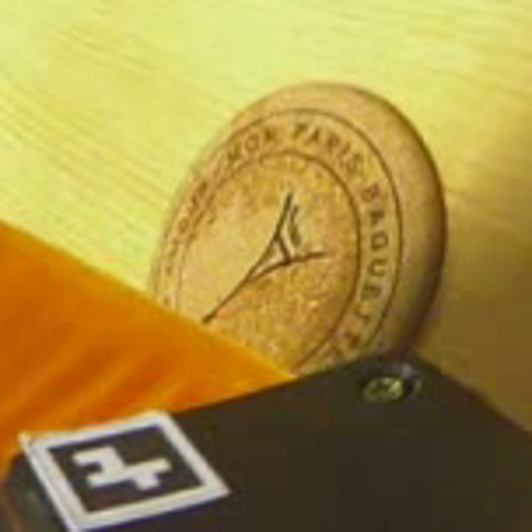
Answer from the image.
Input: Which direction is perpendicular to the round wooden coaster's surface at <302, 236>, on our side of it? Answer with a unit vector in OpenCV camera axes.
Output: (-0.70, 0.04, -0.71)
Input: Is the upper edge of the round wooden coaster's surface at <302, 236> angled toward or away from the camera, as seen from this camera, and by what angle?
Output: 3° toward
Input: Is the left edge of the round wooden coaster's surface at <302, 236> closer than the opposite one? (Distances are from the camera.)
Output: no
